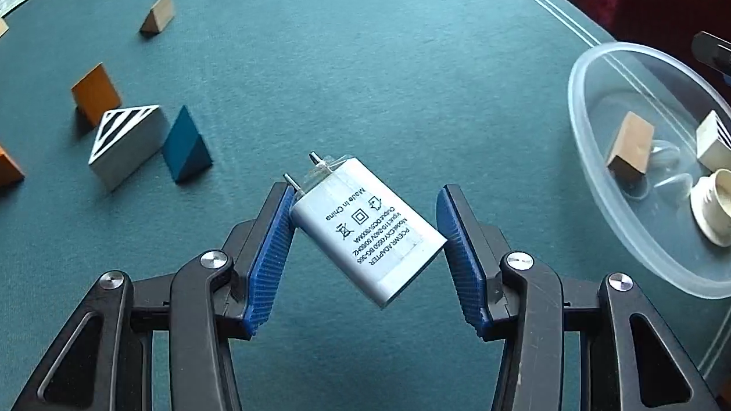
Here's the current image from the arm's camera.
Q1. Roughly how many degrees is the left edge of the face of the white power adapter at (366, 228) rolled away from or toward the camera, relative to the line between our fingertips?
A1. 3 deg away.

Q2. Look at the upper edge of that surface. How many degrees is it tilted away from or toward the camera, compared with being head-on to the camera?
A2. 18 deg away.

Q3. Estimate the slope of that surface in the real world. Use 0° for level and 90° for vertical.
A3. 6 deg.

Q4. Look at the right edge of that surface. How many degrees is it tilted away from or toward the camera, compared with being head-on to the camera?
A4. 2 deg toward.

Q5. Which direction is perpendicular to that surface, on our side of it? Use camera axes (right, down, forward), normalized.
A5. (-0.04, -0.36, -0.93)

